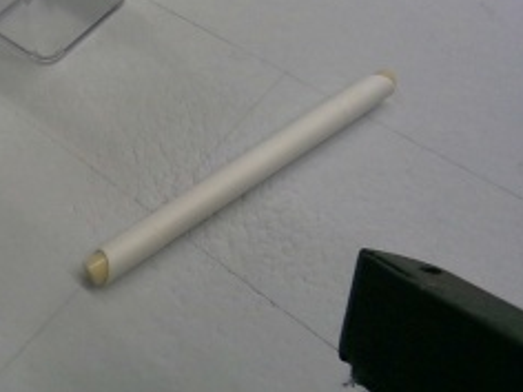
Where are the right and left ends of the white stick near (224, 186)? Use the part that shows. (394, 76) and (88, 275)
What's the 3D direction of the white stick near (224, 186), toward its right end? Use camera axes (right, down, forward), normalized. [0.69, -0.49, 0.54]
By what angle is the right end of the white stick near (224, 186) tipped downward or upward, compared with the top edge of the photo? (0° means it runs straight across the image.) 33 degrees up
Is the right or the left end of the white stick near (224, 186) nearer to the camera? left
